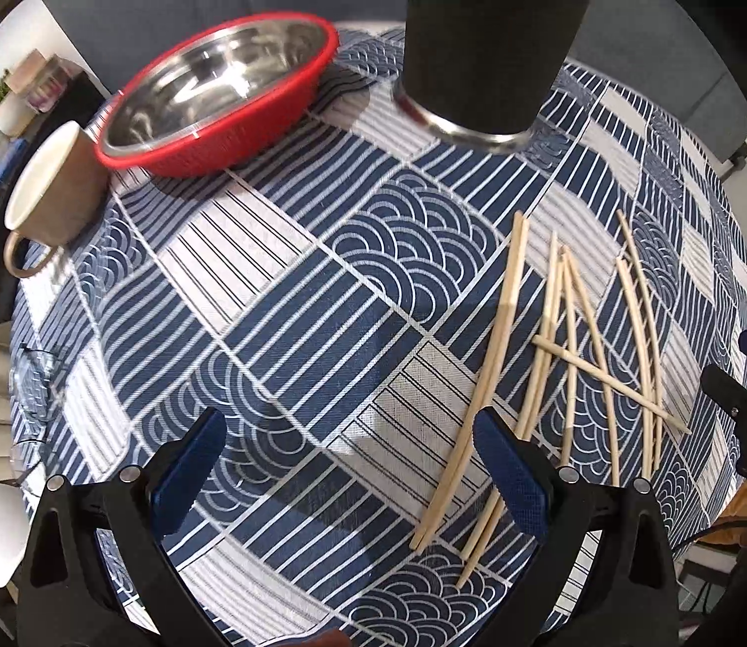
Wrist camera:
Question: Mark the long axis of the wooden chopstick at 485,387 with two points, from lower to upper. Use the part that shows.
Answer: 413,551 and 523,212

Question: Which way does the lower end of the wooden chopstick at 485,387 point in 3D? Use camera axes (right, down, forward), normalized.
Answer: [-0.36, 0.91, -0.23]

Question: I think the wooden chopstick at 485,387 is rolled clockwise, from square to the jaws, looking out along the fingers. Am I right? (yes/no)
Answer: Yes

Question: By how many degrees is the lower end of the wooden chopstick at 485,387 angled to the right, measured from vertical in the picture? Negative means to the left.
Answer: -18

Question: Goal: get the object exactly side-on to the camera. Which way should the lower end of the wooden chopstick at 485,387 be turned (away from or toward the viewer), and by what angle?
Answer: Turn it 12° away from the viewer

